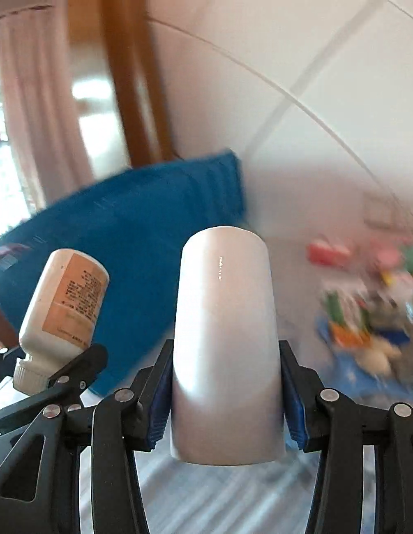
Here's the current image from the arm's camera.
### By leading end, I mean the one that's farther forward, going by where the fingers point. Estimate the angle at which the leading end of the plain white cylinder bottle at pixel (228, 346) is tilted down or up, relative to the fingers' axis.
up by 48°

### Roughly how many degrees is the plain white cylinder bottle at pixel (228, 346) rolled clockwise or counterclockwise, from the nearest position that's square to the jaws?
counterclockwise by 1°

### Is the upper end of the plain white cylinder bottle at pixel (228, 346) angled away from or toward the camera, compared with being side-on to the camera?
away from the camera

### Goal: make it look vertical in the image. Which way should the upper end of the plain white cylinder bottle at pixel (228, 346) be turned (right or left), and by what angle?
turn it right by 1°

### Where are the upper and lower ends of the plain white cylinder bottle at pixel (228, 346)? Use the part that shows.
(226, 226) and (229, 465)

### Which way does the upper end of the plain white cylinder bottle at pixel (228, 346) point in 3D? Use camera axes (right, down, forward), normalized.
(0.03, -0.86, 0.51)

